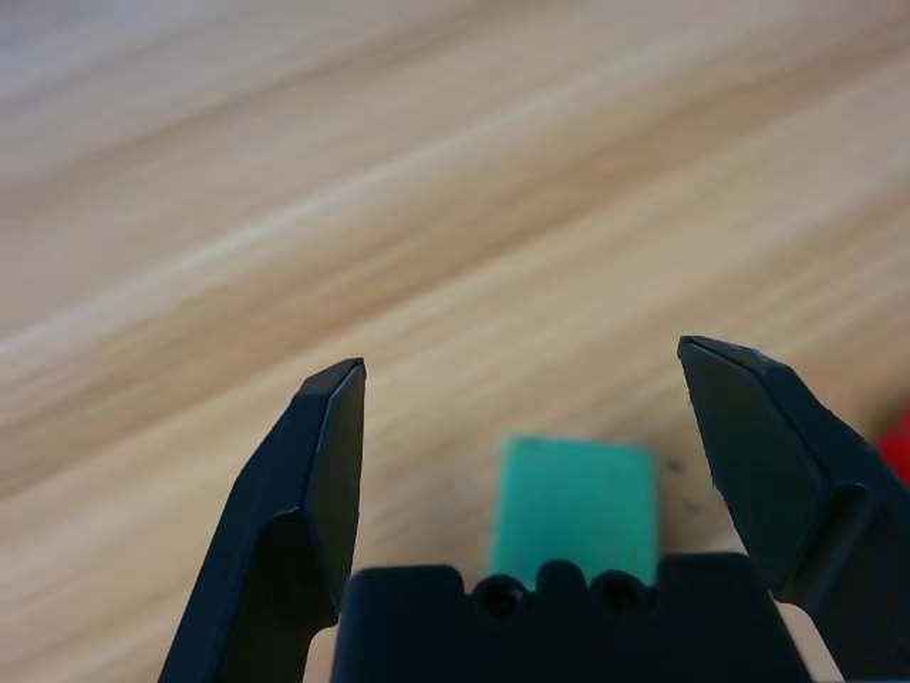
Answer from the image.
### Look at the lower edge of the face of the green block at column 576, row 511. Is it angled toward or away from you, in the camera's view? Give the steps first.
Normal (right, down, forward): x=-0.18, y=-0.54, z=-0.82
Result: toward

